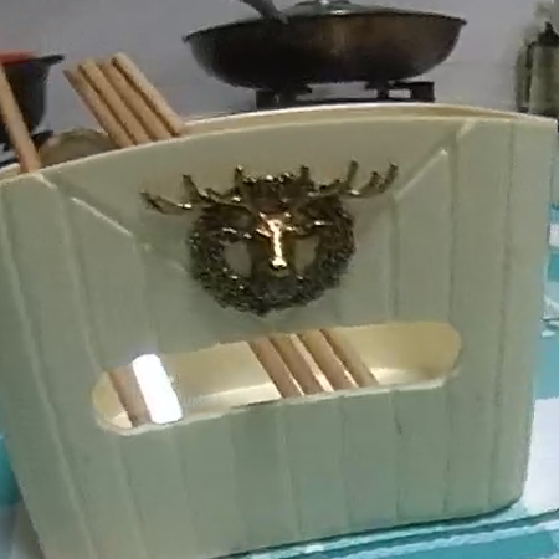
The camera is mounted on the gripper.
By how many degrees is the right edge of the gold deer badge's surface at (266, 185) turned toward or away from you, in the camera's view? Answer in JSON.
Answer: {"direction": "away", "degrees": 5}
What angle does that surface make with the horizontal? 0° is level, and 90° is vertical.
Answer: 90 deg
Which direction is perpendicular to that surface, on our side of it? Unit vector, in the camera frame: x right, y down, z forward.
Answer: [0.11, 0.25, -0.96]
